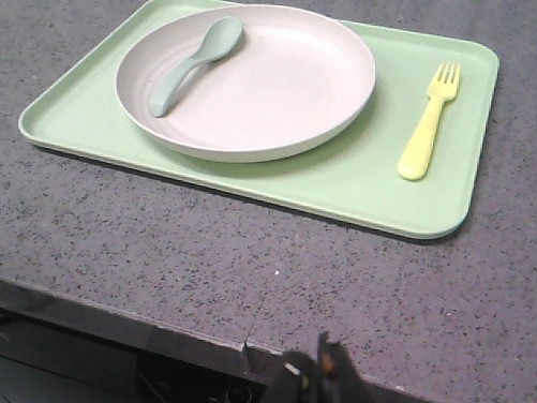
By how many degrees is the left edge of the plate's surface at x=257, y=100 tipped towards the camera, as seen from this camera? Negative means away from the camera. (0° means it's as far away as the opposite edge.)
-5

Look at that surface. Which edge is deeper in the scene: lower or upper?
Upper.

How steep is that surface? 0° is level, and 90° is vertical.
1 degree.

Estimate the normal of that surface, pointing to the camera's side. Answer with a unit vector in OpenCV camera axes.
[-0.04, -0.69, -0.72]

